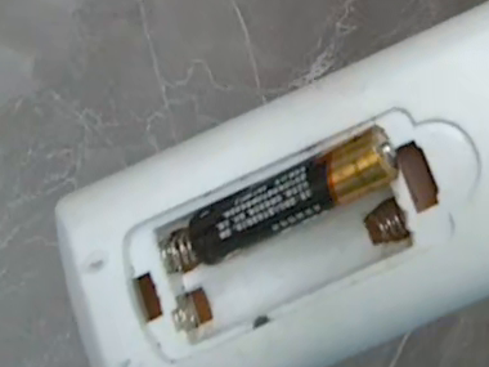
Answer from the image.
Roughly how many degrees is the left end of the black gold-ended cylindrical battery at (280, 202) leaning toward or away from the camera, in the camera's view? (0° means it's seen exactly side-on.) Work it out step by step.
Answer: Ends: left (162, 257); right (392, 150)
Axis, right to left (right, down, forward): [-0.87, 0.37, 0.32]
Result: 17° away from the camera
